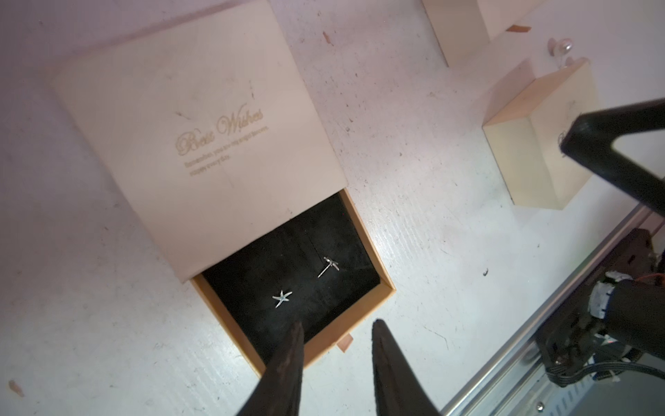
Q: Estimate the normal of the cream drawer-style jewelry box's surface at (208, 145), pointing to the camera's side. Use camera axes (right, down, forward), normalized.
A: [0.32, 0.07, -0.95]
